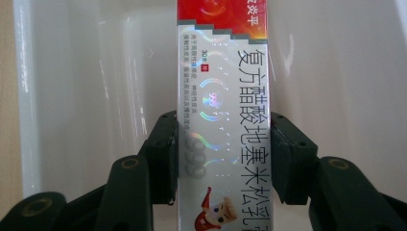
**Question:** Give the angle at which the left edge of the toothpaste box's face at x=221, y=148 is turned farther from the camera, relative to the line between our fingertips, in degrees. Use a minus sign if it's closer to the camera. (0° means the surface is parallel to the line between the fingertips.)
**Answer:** 3

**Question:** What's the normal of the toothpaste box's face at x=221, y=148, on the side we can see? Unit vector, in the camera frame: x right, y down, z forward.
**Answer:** x=-0.04, y=-0.11, z=-0.99

